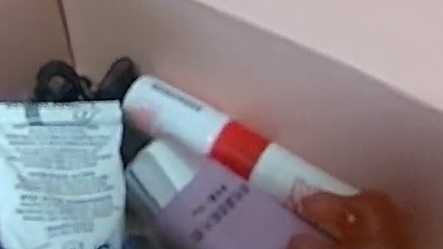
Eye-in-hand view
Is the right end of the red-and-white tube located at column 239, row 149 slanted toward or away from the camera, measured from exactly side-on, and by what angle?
7° toward
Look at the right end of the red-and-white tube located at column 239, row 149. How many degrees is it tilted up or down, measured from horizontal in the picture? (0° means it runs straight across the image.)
27° down
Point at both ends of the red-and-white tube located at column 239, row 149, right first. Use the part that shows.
column 350, row 206 and column 128, row 91
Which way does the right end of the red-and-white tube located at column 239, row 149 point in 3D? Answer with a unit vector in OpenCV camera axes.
[0.88, 0.44, -0.16]
